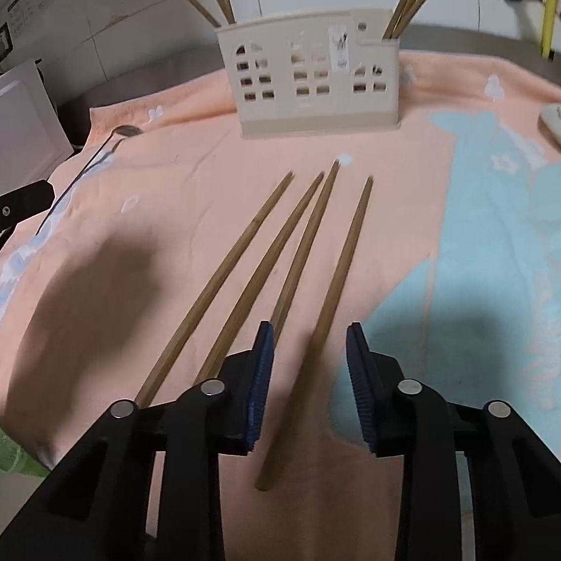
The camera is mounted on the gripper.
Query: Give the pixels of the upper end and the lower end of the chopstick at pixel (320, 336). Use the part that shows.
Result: (370, 176) and (262, 491)
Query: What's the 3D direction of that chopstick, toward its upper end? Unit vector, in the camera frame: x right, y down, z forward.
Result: [0.36, -0.78, 0.51]
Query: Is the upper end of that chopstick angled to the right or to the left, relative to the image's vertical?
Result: To the right.
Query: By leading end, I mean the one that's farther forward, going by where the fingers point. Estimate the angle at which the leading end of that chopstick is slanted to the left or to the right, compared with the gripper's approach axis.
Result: 22 degrees to the right.
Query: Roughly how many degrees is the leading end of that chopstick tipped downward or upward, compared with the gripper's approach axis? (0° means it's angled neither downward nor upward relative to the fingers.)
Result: 36 degrees upward.
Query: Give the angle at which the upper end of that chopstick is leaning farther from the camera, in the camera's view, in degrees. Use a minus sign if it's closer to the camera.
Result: 33
